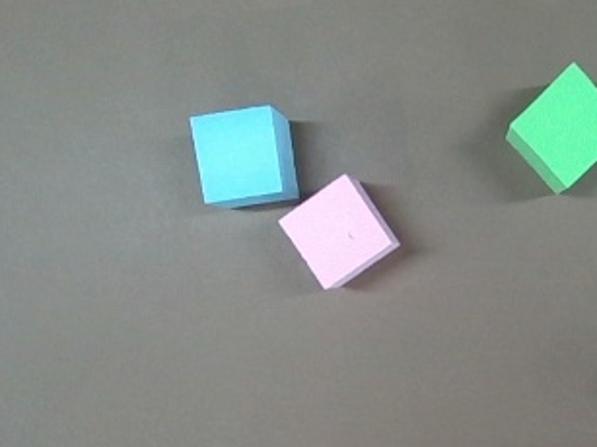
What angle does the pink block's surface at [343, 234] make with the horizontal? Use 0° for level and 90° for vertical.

0°

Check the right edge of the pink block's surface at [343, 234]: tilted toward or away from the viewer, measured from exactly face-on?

toward the viewer

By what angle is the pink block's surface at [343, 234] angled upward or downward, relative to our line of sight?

upward by 2°

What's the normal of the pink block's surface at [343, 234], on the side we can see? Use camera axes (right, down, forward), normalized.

(-0.21, -0.04, -0.98)

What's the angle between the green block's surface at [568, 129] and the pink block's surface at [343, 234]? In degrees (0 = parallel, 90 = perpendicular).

1°

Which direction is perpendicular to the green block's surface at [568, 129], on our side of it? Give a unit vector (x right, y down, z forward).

(-0.21, -0.03, -0.98)

